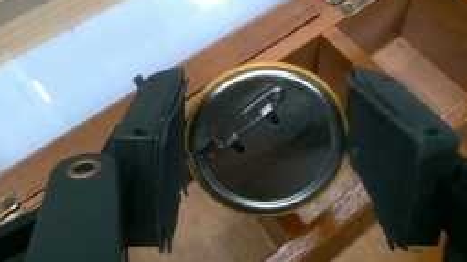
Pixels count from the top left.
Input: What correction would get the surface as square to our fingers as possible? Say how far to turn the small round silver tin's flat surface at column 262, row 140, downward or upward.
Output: Turn it 16 degrees downward
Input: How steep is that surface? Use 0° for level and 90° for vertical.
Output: 34 degrees
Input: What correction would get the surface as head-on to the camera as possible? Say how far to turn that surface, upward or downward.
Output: Turn it 11 degrees upward
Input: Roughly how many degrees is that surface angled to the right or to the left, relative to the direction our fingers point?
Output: 1 degree to the left
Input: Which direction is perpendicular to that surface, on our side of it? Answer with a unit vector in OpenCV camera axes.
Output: [0.00, 0.16, -0.99]
